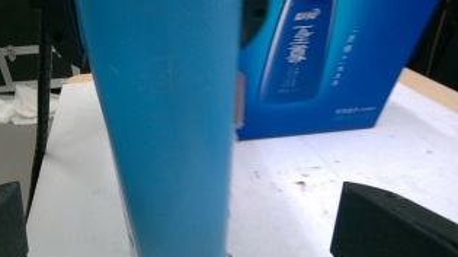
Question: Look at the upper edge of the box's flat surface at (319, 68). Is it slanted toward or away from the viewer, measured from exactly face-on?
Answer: toward

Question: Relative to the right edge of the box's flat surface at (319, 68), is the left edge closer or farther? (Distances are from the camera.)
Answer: closer

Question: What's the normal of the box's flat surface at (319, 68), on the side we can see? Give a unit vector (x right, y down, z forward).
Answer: (0.29, 0.53, -0.80)

